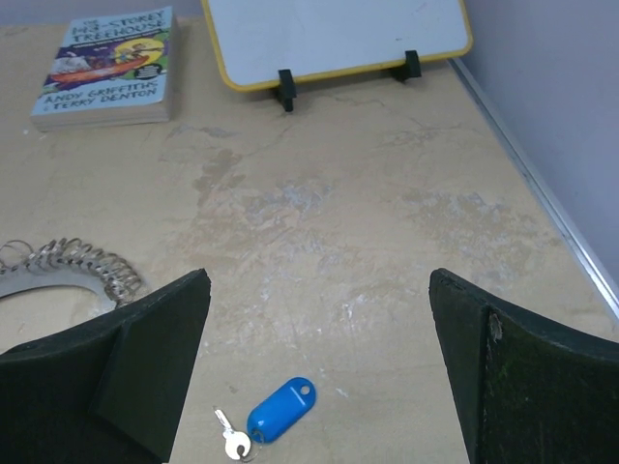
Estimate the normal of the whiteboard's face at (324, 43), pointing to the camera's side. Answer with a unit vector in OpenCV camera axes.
(0.19, -0.05, -0.98)
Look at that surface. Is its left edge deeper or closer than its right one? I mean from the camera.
Closer.
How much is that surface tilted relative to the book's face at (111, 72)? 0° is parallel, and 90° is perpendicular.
35 degrees.
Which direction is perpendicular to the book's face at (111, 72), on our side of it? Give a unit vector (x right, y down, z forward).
(-0.03, -0.58, -0.82)
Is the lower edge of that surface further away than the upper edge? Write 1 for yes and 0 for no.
0
